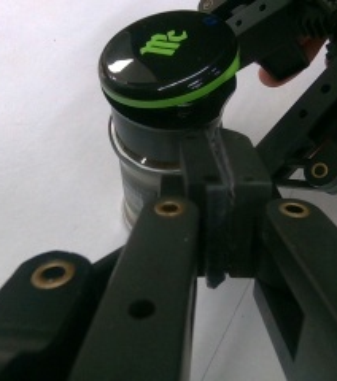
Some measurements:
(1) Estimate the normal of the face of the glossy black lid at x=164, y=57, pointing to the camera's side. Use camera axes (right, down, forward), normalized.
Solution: x=-0.14, y=-0.47, z=-0.87
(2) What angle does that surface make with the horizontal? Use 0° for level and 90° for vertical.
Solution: 11 degrees
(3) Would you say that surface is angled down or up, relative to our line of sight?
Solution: up
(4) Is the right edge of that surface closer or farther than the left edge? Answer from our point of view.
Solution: closer
